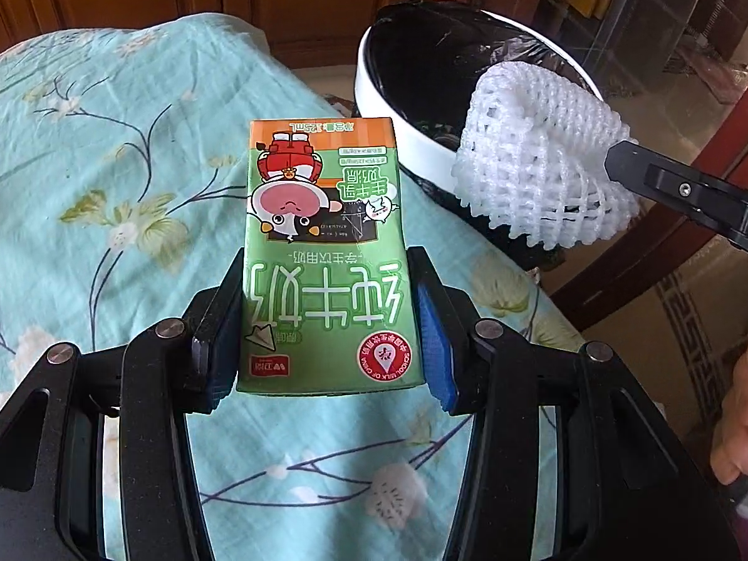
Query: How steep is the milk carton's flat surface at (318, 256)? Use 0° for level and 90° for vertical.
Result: 11 degrees.
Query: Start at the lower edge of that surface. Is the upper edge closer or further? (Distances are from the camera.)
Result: Further.
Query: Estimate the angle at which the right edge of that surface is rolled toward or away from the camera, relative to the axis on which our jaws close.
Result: Away by 1 degree.
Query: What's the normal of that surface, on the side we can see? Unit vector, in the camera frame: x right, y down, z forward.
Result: x=0.13, y=-0.21, z=-0.97
